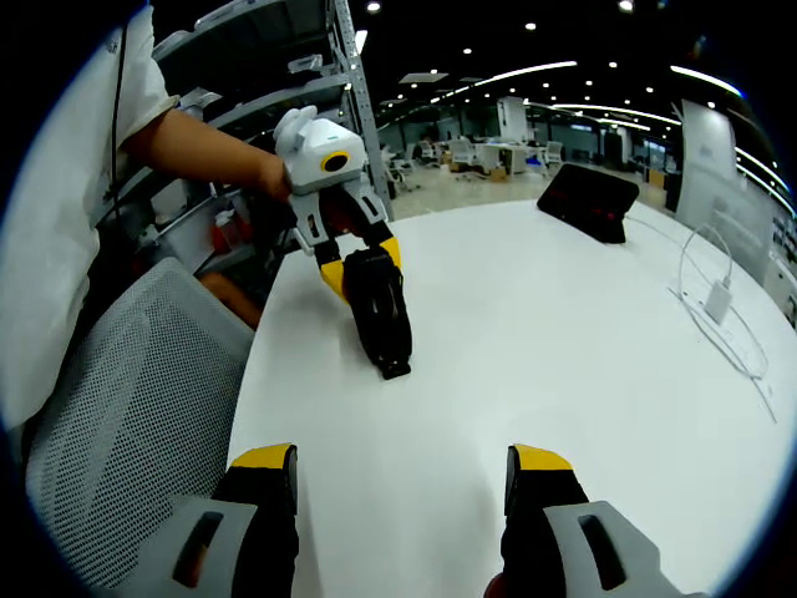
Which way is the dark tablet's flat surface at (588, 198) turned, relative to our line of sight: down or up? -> up
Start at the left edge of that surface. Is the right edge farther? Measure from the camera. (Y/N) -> N
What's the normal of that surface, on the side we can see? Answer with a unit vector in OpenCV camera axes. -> [-0.87, -0.32, -0.38]
